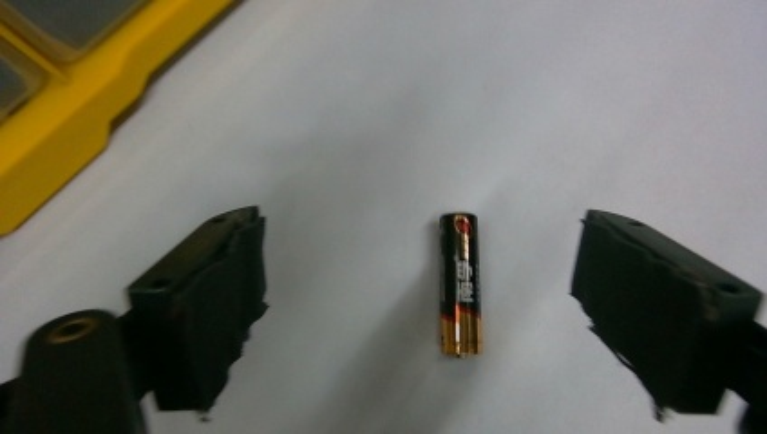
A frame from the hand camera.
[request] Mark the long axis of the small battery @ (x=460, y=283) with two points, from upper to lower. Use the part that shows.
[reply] (x=458, y=213) and (x=461, y=357)
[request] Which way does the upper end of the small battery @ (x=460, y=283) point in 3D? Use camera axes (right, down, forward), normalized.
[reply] x=0.02, y=-0.97, z=0.22
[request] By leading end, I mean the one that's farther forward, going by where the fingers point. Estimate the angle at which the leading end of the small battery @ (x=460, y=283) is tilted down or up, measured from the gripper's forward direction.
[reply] Up by 60 deg.
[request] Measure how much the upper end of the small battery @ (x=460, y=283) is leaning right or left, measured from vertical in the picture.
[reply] Left by 1 deg.
